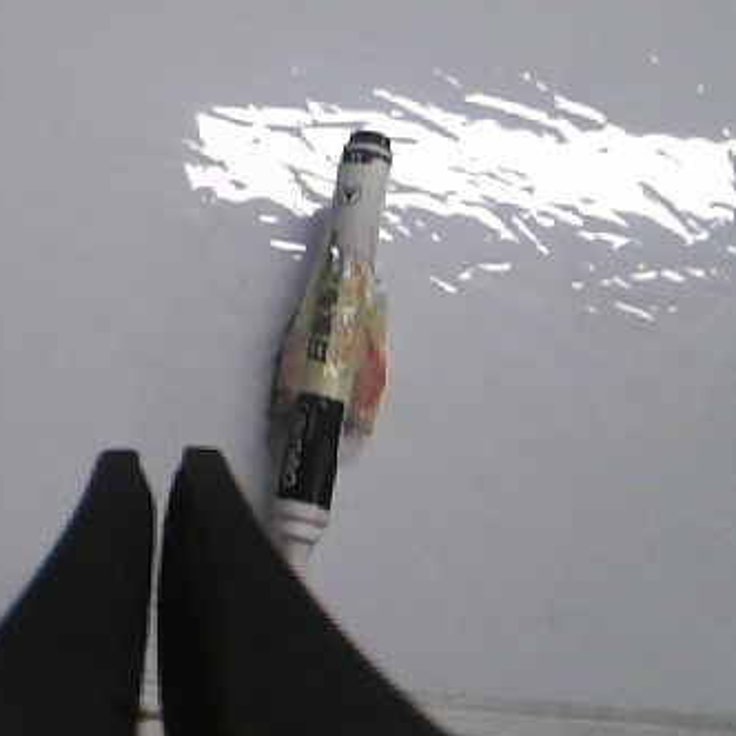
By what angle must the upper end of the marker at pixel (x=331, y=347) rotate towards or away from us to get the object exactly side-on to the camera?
turn it 16 degrees towards us
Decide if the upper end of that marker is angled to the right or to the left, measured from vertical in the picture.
right
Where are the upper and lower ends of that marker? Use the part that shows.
(x=372, y=132) and (x=289, y=572)
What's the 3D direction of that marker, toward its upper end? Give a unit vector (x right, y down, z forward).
(0.18, -0.95, 0.26)
